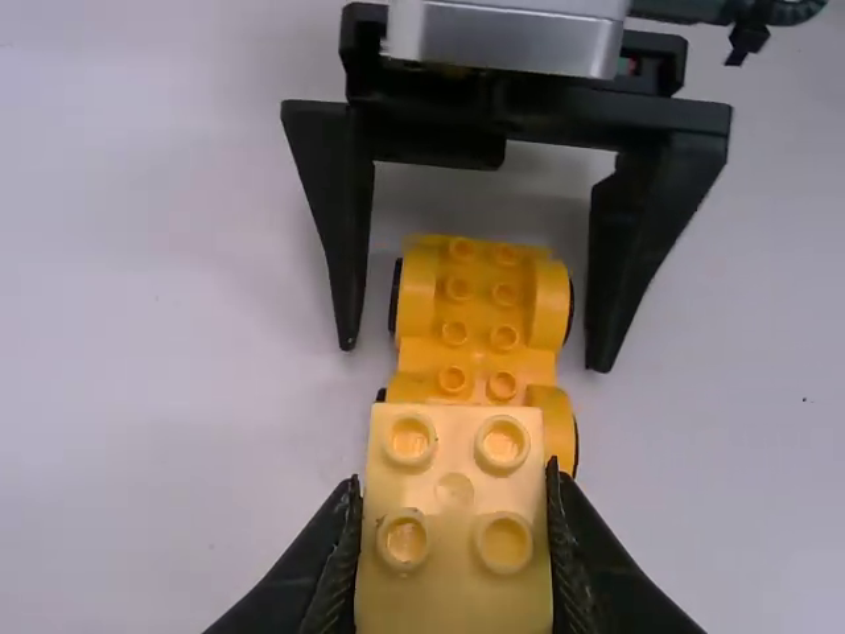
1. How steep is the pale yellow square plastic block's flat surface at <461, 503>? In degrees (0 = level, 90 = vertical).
6 degrees.
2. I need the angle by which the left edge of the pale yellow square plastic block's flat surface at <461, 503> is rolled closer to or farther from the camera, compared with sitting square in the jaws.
2 degrees farther.
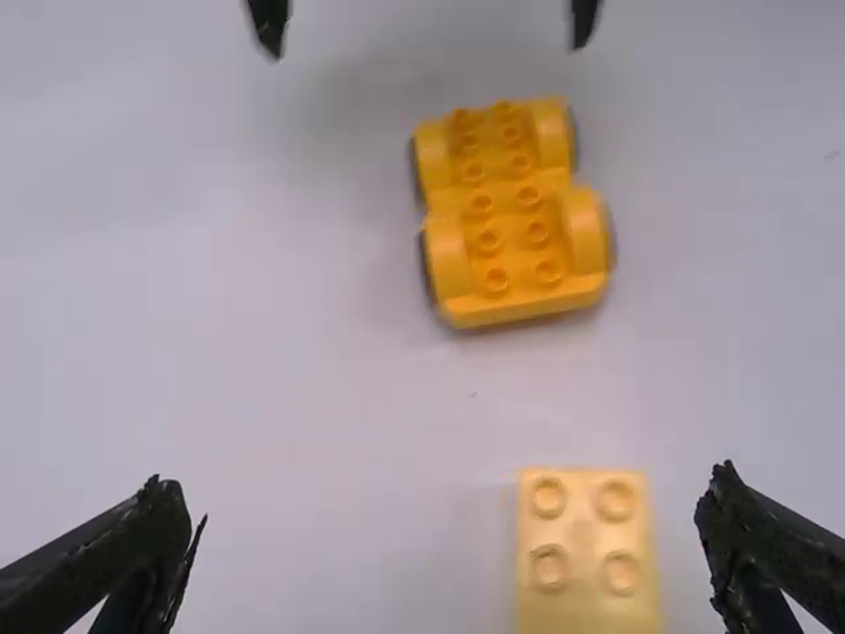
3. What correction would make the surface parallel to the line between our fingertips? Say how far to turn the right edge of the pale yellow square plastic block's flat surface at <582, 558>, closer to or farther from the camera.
Turn it 9 degrees farther from the camera.
